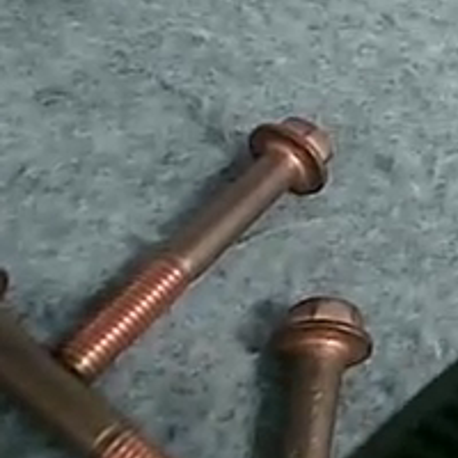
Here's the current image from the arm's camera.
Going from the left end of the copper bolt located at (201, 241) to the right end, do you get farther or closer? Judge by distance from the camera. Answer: Farther.
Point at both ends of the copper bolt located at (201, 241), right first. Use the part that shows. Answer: (321, 128) and (69, 368)
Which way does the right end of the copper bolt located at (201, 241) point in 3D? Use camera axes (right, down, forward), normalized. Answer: [0.60, -0.64, 0.48]
